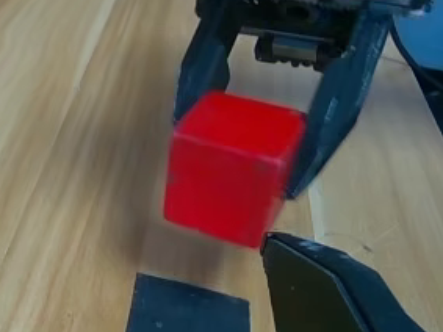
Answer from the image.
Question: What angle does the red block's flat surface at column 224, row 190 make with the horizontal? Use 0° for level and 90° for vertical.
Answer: 89°.

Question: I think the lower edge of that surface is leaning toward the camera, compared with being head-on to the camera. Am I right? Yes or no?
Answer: No.

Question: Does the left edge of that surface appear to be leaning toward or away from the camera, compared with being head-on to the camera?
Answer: Away.

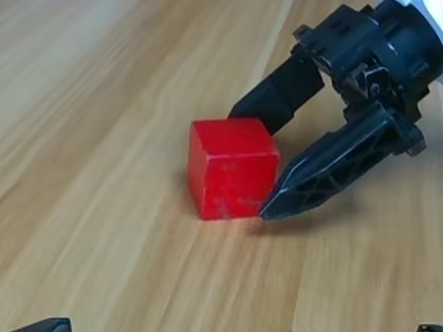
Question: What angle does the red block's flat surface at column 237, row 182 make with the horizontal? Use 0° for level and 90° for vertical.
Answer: 89°.

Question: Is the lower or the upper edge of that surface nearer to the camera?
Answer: Upper.

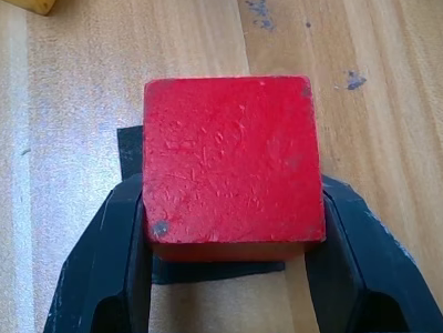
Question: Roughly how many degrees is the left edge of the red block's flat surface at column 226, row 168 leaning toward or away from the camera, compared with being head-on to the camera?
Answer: Toward by 3°.

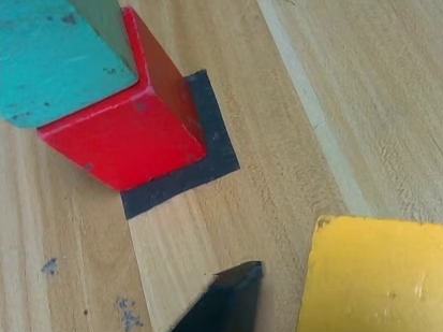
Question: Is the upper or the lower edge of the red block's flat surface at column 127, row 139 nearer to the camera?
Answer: Upper.

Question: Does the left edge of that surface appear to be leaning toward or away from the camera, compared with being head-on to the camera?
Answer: Toward.

